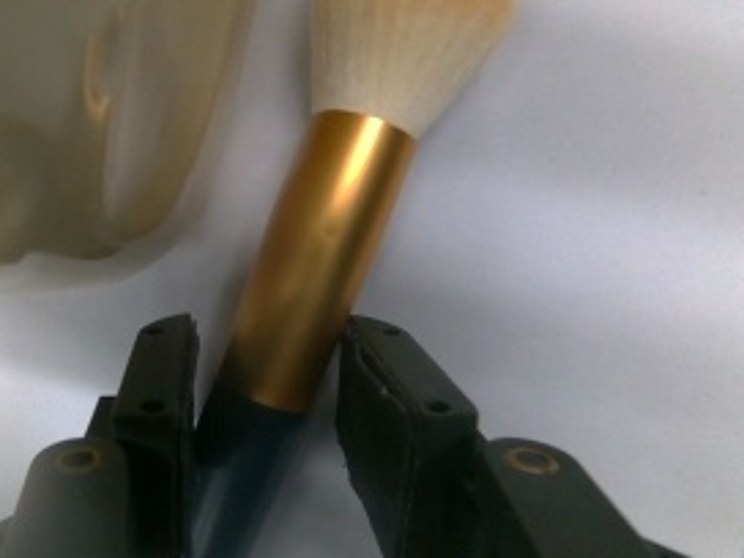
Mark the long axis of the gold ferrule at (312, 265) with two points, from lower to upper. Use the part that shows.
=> (255, 400) and (374, 118)
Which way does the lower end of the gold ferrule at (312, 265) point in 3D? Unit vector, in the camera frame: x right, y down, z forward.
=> x=-0.39, y=0.92, z=0.05
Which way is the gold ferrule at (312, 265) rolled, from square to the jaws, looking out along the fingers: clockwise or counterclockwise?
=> CW.
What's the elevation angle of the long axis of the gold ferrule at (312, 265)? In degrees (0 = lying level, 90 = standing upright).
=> 6 deg.
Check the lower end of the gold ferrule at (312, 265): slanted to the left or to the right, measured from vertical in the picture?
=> Left.
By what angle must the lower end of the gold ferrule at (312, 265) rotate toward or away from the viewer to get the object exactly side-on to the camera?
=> Turn it 4 deg toward the viewer.
